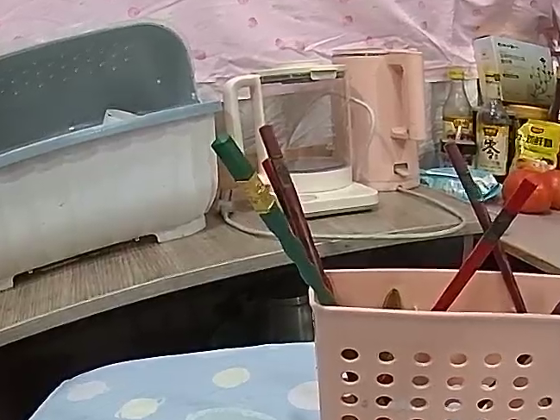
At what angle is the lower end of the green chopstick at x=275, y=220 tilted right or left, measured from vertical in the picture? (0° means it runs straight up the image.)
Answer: 33 deg right
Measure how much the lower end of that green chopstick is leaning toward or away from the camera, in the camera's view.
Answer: 34 deg away from the camera
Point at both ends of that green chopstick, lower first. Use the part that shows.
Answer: x=329, y=306 and x=218, y=136
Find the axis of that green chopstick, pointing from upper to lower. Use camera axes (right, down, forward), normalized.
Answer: x=0.44, y=0.73, z=0.53
